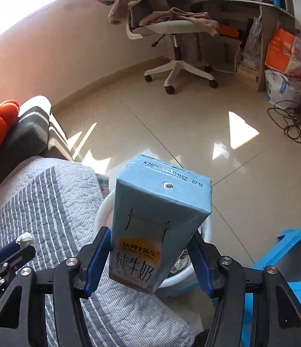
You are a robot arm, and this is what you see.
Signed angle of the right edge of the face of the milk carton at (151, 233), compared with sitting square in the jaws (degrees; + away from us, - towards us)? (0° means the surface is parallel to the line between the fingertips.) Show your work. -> Normal (right, down, forward): x=-0.27, y=0.39, z=-0.88
Line between the fingertips: x=1.00, y=0.00, z=0.01
Result: -16
